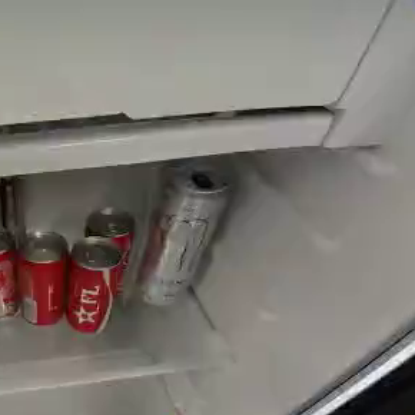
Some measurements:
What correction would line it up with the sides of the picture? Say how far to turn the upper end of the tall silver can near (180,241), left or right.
turn it 22° left
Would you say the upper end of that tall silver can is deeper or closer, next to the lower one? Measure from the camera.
closer
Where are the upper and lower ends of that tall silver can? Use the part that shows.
(210,165) and (154,306)
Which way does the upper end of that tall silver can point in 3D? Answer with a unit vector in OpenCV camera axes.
(0.30, -0.88, -0.37)
